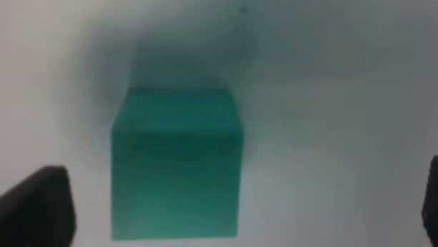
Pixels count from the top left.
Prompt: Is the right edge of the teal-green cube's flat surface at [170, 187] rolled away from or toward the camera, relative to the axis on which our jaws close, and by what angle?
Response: 4 degrees away

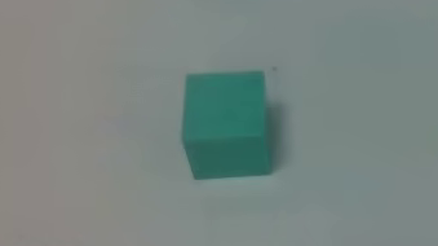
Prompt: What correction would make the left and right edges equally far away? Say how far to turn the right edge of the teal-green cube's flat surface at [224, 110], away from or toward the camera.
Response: Turn it 8 degrees away from the camera

